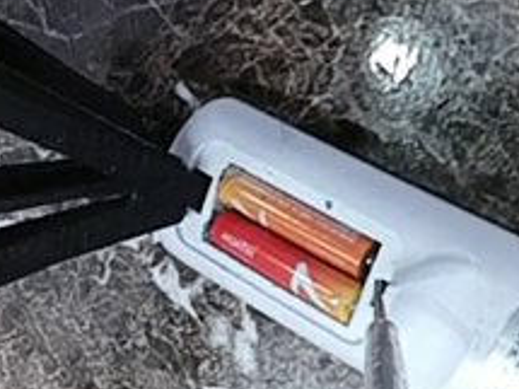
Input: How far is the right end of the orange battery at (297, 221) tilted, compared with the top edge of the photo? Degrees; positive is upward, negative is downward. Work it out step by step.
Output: Ends: right (372, 261); left (222, 181)
Result: -28
